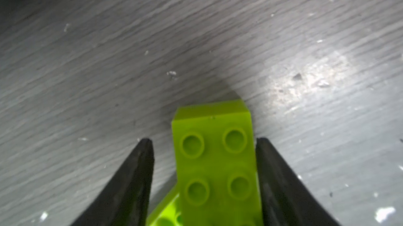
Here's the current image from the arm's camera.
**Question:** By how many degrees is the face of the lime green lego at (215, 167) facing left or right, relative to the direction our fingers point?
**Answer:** 4° left

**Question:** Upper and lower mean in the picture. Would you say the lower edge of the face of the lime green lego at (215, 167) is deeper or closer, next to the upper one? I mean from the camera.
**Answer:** deeper

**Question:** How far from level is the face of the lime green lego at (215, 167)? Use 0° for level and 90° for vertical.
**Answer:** 19°

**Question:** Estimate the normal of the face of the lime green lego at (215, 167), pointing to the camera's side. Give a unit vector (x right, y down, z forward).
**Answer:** x=-0.05, y=0.24, z=-0.97

